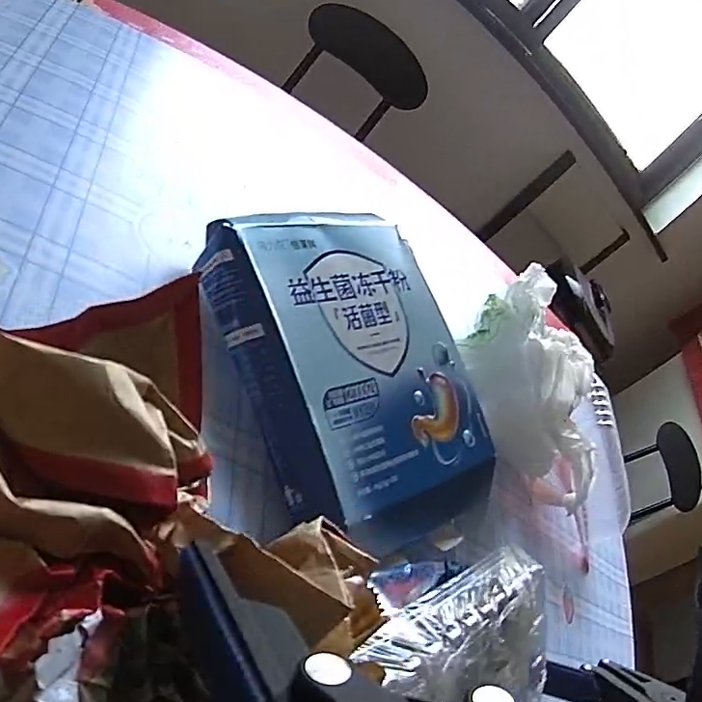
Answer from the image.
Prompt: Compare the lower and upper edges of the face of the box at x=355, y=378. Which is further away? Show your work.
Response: Normal (right, down, forward): [0.60, -0.41, -0.69]
Result: Upper

